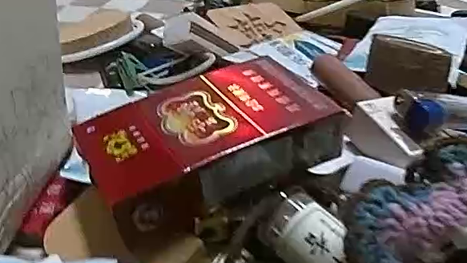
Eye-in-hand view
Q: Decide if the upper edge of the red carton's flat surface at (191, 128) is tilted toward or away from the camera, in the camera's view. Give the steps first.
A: Normal (right, down, forward): (-0.08, -0.81, -0.58)
Result: away from the camera
